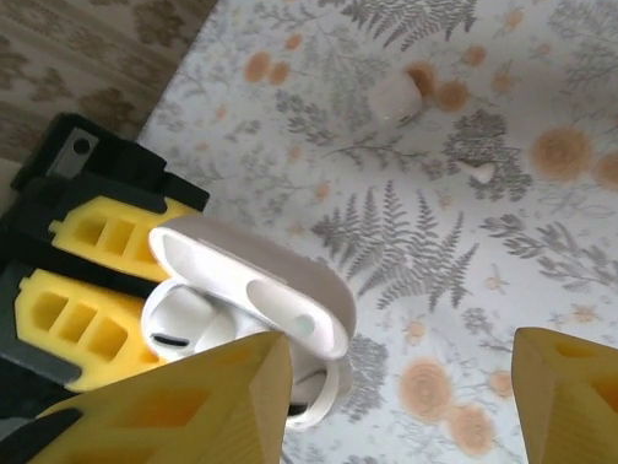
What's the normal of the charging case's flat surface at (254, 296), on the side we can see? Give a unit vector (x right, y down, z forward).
x=-0.54, y=0.57, z=-0.62
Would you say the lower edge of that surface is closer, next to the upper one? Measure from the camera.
No.
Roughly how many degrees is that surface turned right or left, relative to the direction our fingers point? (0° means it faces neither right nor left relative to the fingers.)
25° left.
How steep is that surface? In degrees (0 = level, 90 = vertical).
46°.
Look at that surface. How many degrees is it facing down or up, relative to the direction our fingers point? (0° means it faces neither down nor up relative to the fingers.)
6° down.
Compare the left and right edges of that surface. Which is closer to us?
Right.
